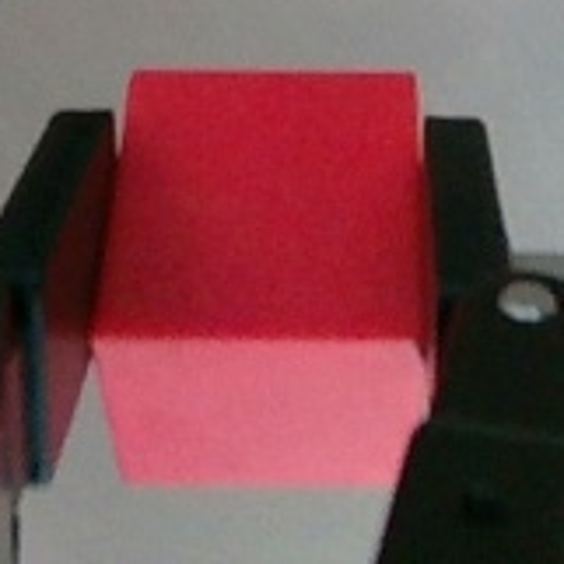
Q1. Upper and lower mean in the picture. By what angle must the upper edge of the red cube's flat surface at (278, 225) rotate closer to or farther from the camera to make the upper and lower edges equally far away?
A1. Turn it 33 deg closer to the camera

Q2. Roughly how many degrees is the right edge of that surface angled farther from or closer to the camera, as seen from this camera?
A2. 5 deg closer

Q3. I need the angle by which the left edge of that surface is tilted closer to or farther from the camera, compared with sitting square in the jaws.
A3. 1 deg farther

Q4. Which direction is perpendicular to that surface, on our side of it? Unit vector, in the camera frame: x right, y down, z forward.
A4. (-0.07, -0.51, -0.86)

